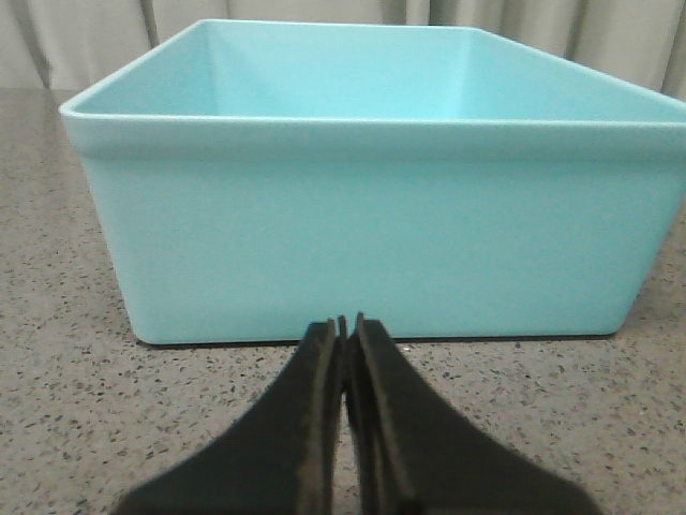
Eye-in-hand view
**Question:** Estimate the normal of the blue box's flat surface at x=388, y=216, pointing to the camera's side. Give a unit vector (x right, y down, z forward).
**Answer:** x=0.06, y=0.57, z=-0.82

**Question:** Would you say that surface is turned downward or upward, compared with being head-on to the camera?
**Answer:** Down.

